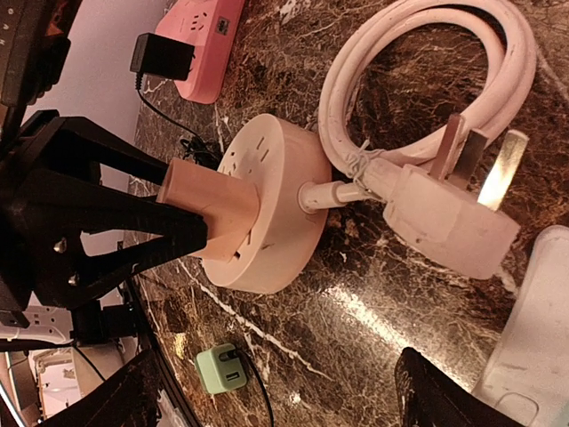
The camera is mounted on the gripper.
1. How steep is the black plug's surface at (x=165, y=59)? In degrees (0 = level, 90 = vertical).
78°
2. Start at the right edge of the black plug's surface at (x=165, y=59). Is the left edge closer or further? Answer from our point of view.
closer
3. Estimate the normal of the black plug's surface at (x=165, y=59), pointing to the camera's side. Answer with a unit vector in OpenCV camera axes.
(0.75, 0.39, -0.53)
